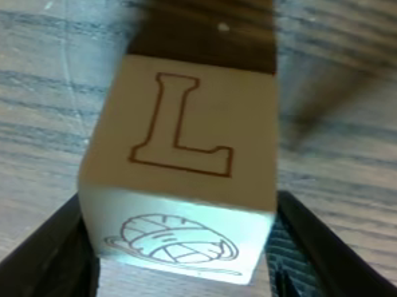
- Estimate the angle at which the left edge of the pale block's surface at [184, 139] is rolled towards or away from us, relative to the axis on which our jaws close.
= Towards us by 1 deg
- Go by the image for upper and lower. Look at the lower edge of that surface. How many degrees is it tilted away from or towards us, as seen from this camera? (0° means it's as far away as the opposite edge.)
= Towards us by 30 deg
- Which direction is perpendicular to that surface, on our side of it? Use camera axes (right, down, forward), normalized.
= [0.05, -0.49, -0.87]
